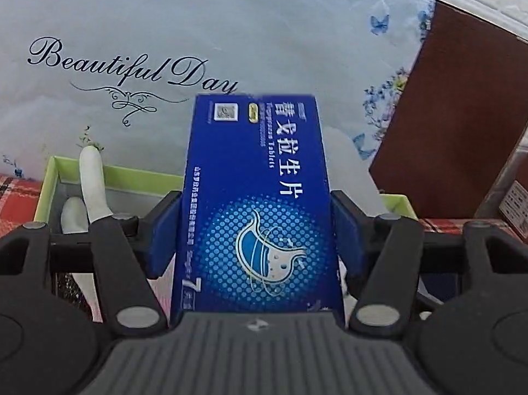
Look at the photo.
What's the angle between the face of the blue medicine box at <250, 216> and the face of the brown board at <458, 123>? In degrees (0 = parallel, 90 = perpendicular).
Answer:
68°
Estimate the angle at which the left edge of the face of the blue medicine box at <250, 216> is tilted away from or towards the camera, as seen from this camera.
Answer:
0°
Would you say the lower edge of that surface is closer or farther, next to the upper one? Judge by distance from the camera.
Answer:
Closer
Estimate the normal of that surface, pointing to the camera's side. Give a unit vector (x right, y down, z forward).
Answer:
[0.02, -0.45, -0.89]
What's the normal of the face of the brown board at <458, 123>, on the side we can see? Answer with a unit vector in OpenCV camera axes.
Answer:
[0.17, 0.65, -0.74]
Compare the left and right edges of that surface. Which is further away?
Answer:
The right edge
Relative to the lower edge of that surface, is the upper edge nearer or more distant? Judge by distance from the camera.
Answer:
Nearer
